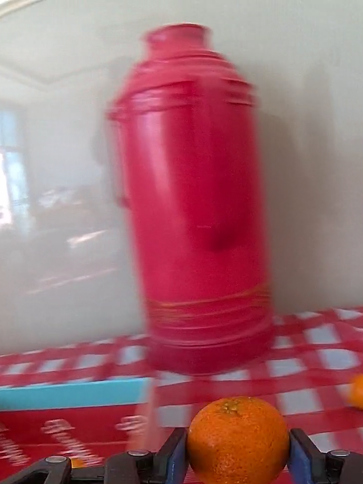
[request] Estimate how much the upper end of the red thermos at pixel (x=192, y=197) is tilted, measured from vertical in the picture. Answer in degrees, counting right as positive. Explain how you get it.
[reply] Ends: upper (x=172, y=24); lower (x=216, y=373)
Result: -7
